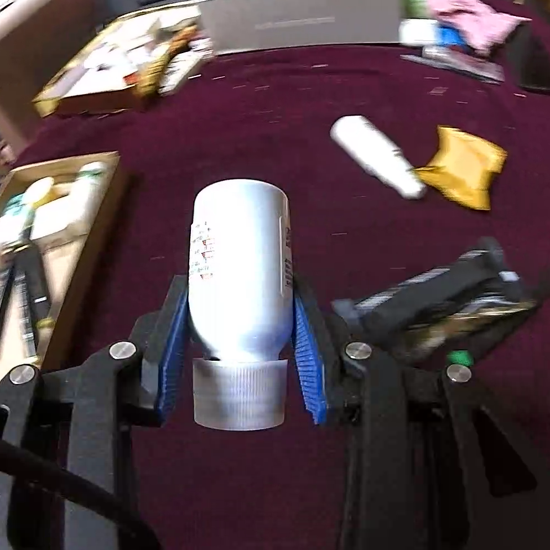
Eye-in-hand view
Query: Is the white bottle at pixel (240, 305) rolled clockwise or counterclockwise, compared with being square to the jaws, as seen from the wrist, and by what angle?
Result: clockwise by 1 degree
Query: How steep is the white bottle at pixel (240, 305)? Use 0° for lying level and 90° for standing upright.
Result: 17 degrees
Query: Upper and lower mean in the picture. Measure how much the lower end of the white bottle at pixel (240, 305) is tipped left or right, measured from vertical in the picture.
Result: left by 1 degree
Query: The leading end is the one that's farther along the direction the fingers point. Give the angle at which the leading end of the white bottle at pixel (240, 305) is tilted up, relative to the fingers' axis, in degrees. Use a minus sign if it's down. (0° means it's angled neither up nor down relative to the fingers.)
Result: 56
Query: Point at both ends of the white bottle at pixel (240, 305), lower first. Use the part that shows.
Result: (238, 430) and (241, 179)
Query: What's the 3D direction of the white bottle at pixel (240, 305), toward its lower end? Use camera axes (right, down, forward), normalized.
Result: (0.01, 0.99, -0.12)
